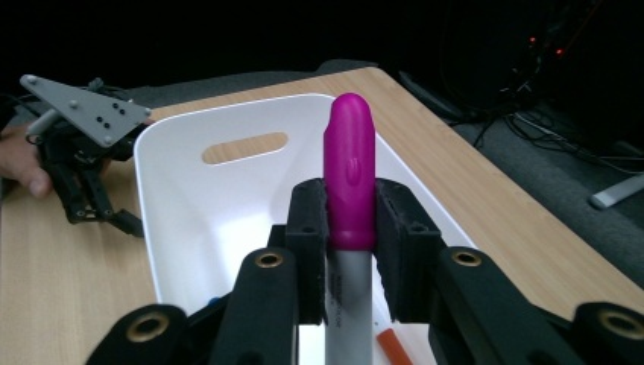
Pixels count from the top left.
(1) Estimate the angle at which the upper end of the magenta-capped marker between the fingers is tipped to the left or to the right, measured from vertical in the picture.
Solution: 0 degrees
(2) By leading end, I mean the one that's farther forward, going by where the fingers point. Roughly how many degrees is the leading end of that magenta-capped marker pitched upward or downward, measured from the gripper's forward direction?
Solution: 56 degrees up
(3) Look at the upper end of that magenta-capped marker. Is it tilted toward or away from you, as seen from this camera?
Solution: away
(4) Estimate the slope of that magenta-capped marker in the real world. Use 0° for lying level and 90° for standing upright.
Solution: 25 degrees
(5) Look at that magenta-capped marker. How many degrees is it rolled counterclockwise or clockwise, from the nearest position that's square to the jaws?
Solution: 2 degrees CW
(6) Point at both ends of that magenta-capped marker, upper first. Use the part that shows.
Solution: <350, 93> and <349, 250>
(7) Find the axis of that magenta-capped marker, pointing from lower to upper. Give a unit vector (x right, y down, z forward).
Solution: [0.03, -0.96, 0.29]
